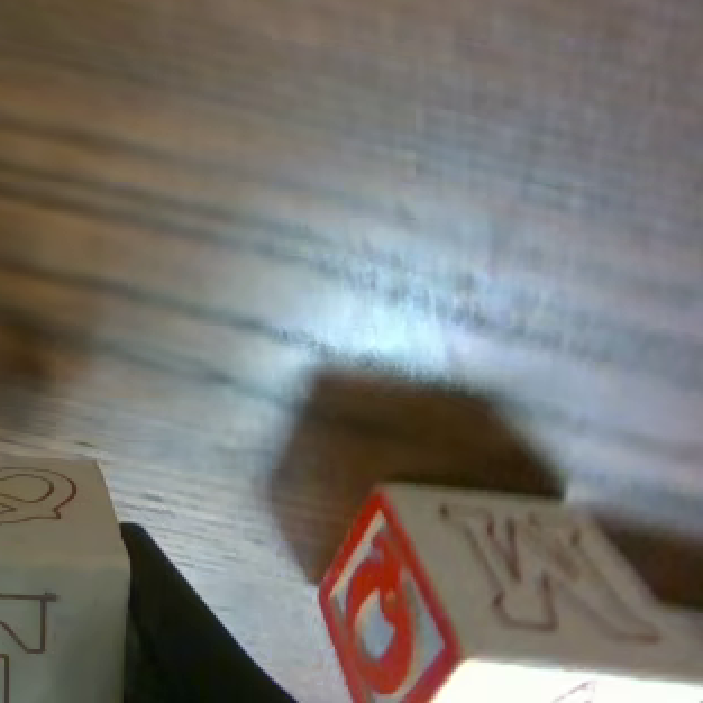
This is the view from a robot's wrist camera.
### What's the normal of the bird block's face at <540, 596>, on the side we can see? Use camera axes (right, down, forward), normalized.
[0.34, -0.78, -0.52]

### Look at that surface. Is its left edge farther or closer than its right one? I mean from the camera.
Closer.

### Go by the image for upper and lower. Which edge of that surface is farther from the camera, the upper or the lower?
The upper edge.

